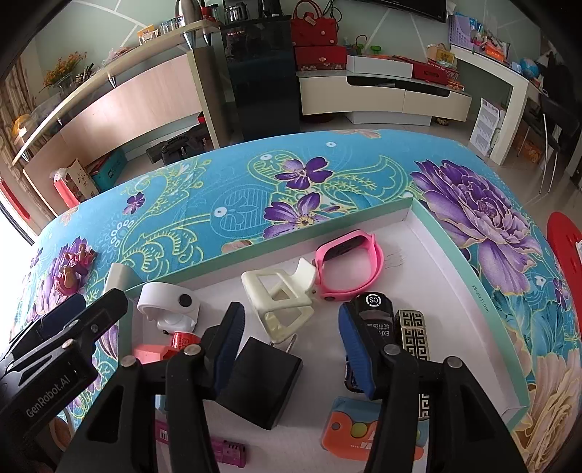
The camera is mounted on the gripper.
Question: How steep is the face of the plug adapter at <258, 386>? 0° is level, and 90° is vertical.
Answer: 5°

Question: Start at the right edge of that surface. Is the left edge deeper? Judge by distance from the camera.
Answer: yes

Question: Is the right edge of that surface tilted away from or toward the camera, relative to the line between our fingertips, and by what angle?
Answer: toward by 6°

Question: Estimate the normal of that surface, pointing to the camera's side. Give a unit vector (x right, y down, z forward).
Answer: [-0.10, -0.66, -0.74]

